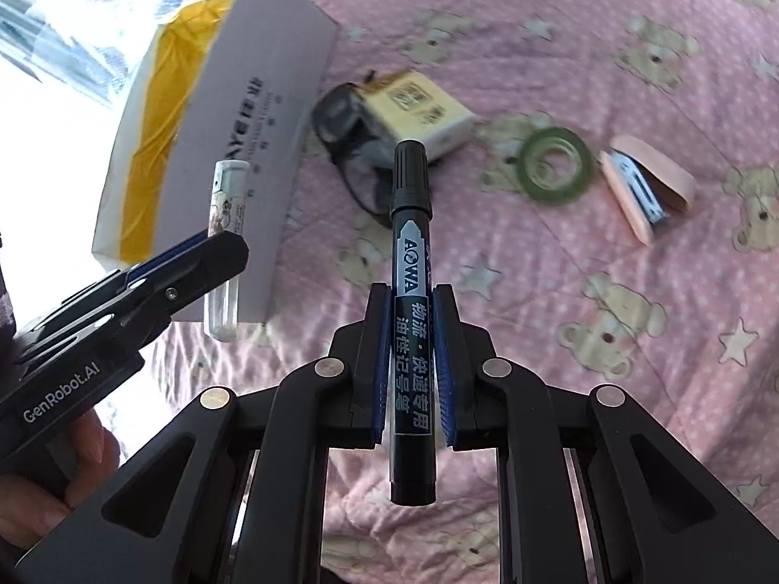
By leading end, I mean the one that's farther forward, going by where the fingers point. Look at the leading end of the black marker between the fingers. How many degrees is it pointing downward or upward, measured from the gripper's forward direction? Up by 40°
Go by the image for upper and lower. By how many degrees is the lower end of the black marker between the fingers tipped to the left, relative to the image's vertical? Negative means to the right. -1
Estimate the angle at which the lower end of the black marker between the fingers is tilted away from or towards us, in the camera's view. Towards by 20°
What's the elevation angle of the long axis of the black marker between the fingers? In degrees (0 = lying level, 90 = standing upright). 17°
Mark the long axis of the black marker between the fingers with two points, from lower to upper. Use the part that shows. (413, 505) and (410, 140)
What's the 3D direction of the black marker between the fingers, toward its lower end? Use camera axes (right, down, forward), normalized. x=-0.02, y=0.94, z=-0.34
